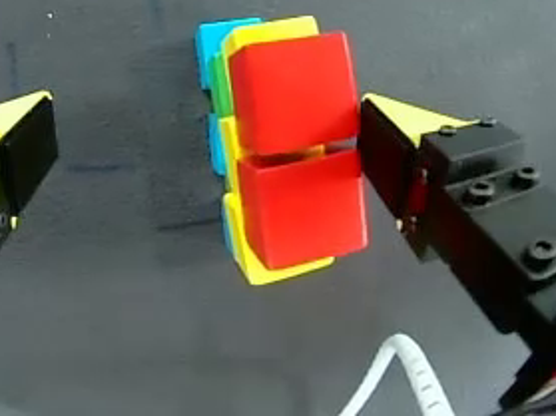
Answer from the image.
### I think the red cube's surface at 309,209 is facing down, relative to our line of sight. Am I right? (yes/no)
Yes

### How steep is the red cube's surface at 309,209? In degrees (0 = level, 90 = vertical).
6°

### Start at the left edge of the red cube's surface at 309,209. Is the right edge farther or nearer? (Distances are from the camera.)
Farther

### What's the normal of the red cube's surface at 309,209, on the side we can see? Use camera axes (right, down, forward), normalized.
(0.23, 0.31, -0.92)

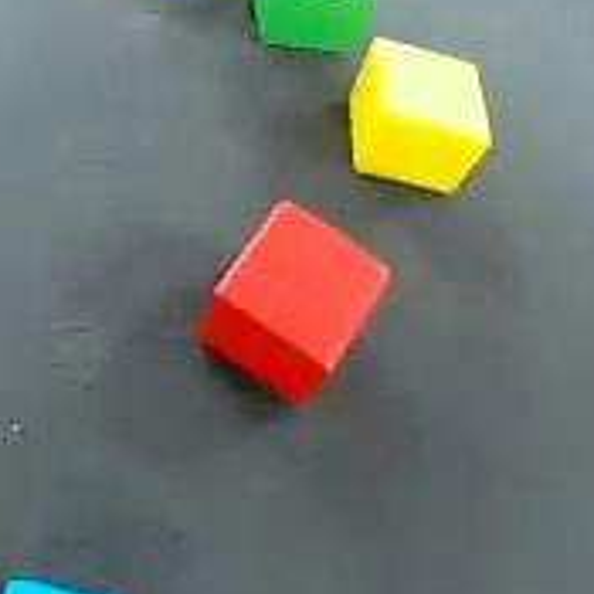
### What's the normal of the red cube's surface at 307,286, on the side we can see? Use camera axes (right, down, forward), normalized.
(0.22, -0.39, -0.90)

